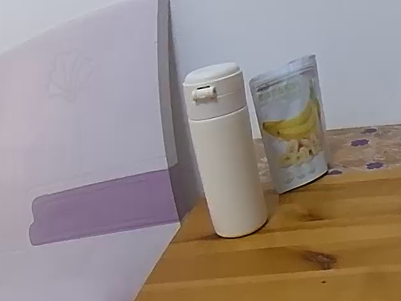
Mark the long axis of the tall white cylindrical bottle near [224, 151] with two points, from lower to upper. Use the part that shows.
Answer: [242, 237] and [213, 64]
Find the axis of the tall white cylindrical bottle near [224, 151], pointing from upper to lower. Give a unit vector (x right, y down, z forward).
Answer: (0.21, 0.93, 0.30)
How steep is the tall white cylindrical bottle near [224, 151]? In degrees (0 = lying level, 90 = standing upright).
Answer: 88 degrees
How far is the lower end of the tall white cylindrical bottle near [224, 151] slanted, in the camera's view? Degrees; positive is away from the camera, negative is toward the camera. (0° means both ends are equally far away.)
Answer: 19
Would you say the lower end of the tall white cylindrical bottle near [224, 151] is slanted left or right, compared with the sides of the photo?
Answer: Right
